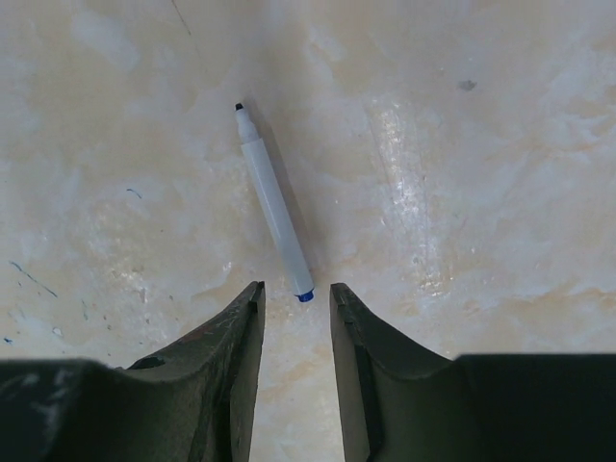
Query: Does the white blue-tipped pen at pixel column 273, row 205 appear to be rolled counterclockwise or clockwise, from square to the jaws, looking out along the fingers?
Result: counterclockwise
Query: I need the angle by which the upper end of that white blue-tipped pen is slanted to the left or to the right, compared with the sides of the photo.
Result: to the left by 19 deg
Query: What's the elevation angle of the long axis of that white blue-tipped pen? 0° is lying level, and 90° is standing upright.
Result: 1 deg
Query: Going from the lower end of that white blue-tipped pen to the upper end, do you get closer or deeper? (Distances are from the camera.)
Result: closer
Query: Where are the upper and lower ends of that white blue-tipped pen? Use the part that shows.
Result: column 238, row 104 and column 307, row 301
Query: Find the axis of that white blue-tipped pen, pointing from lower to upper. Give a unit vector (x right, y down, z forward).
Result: (-0.30, -0.91, -0.29)
